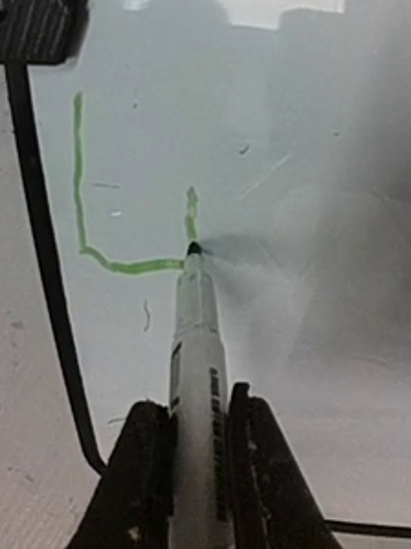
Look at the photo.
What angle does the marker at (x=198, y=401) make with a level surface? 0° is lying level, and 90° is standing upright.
41 degrees
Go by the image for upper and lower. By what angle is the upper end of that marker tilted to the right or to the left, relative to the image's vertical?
1 degree left
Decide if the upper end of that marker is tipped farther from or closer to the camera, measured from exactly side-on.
farther
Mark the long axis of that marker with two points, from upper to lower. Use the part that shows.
(x=196, y=254) and (x=199, y=548)
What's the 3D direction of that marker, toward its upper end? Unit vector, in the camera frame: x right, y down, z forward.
[-0.02, -0.44, 0.90]
